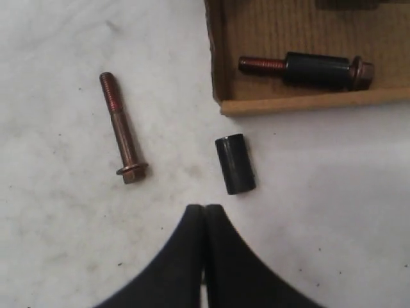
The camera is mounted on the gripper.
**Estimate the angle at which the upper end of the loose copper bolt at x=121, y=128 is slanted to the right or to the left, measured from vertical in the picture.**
to the left by 15 deg

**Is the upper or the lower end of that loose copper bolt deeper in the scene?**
the upper end

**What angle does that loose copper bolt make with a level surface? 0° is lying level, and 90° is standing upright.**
7 deg

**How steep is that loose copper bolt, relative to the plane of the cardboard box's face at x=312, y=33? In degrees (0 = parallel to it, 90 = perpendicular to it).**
6 deg

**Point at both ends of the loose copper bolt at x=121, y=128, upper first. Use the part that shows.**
x=106, y=72 and x=135, y=182

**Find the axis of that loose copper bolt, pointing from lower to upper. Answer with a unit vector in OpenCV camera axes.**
x=-0.30, y=-0.93, z=0.18

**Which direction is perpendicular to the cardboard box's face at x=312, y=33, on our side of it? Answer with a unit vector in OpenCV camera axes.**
x=-0.15, y=-0.04, z=-0.99

